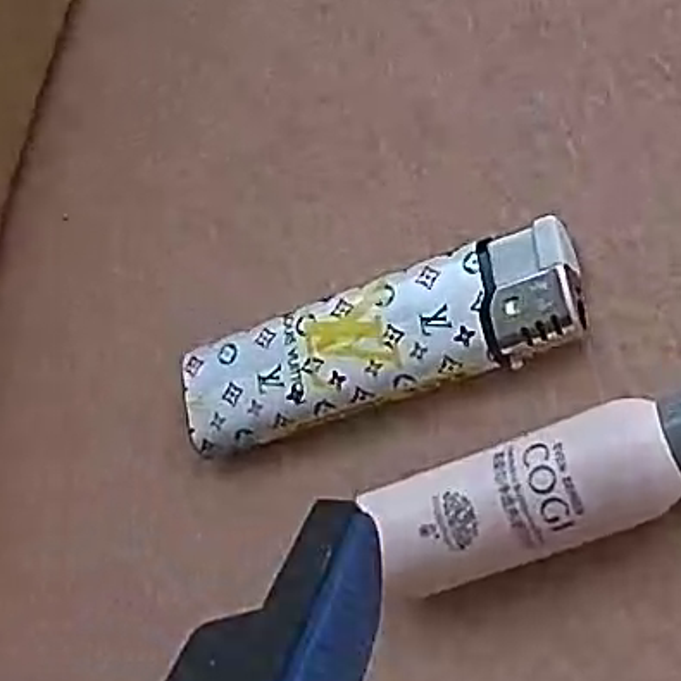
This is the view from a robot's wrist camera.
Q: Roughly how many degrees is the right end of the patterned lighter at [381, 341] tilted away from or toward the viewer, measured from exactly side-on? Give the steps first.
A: Ends: right [581, 267]; left [182, 415]
Axis, left to right (right, down, forward): x=0.85, y=-0.32, z=-0.41
Result: toward the viewer by 23 deg
